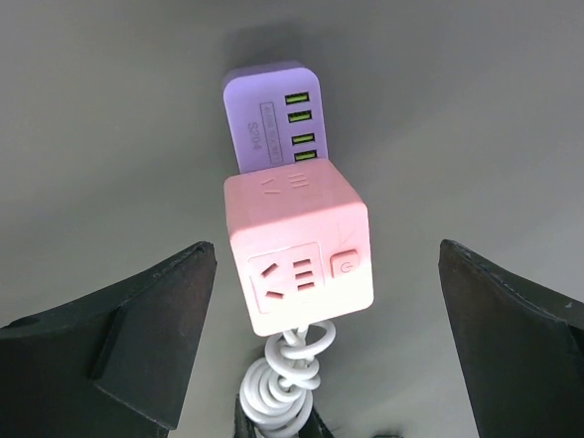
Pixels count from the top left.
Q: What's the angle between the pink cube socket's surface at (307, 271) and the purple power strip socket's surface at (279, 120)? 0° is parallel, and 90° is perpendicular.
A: 1°
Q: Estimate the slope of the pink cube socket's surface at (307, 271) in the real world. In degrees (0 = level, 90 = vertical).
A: 4°
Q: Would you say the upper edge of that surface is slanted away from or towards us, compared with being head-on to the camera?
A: towards us
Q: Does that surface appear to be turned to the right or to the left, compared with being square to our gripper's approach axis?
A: to the right
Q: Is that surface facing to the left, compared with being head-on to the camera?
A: no
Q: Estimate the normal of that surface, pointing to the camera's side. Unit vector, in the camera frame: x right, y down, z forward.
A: (0.16, 0.45, -0.88)
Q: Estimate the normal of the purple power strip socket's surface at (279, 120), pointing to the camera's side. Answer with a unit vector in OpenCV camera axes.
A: (0.17, 0.46, -0.87)
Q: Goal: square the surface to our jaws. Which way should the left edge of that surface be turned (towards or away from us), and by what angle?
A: turn it 15° away from us
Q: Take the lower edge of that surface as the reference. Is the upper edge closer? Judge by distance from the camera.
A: yes
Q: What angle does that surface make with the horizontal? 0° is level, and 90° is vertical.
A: 3°
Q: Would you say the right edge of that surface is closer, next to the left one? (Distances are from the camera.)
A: no
